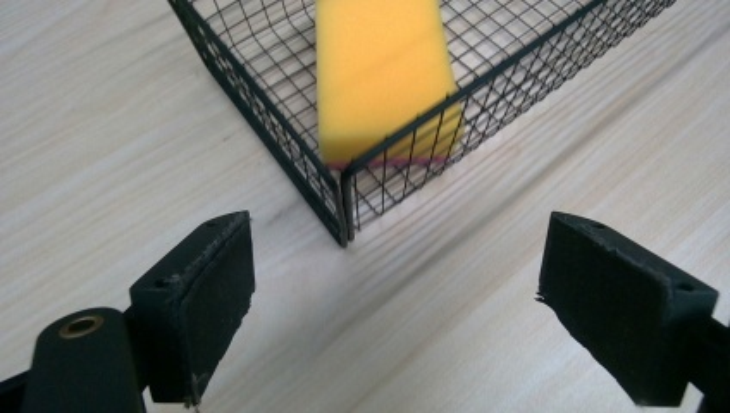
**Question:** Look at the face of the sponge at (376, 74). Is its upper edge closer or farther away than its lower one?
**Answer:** farther away

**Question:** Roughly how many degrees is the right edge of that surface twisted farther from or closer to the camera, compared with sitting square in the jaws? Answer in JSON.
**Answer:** {"direction": "closer", "degrees": 1}

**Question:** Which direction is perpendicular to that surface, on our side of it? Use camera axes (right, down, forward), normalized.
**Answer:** [-0.02, -0.33, -0.94]

